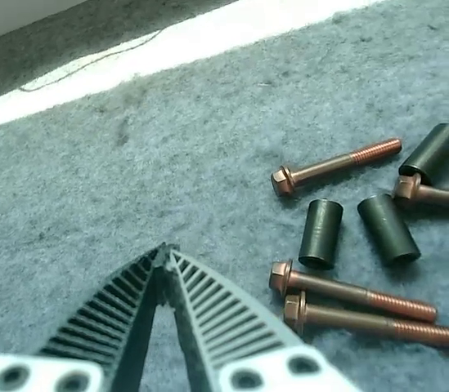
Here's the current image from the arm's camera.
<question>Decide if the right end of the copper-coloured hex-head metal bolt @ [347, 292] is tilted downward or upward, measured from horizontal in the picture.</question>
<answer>downward</answer>
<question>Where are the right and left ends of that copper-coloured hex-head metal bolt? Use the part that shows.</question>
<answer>[437, 315] and [270, 273]</answer>
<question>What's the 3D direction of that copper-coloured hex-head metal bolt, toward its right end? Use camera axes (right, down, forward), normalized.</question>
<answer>(0.96, 0.19, -0.22)</answer>
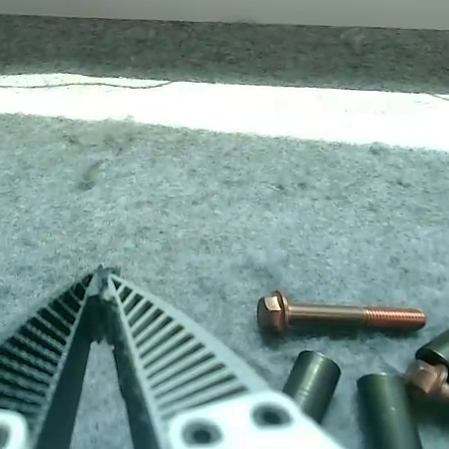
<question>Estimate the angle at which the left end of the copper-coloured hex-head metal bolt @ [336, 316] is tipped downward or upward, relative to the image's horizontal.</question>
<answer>3° upward</answer>
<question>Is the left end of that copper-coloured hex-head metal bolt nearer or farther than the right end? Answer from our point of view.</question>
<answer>nearer</answer>
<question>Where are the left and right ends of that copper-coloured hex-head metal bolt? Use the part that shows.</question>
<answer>[257, 312] and [425, 320]</answer>
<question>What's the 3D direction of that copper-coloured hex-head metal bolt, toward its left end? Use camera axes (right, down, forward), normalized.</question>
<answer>(-0.97, -0.05, -0.25)</answer>
